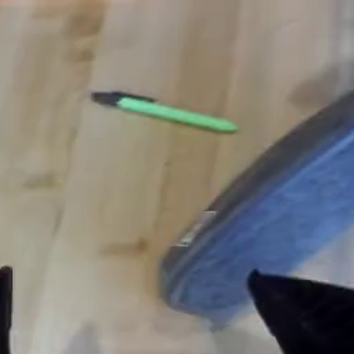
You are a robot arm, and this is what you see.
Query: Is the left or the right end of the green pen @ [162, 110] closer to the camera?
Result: the right end
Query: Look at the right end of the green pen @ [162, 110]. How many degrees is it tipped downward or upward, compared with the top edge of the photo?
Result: 14° downward
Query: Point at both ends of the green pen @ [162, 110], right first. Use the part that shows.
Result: [237, 129] and [92, 93]
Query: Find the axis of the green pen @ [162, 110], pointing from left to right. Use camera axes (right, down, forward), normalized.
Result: x=0.93, y=0.32, z=-0.19
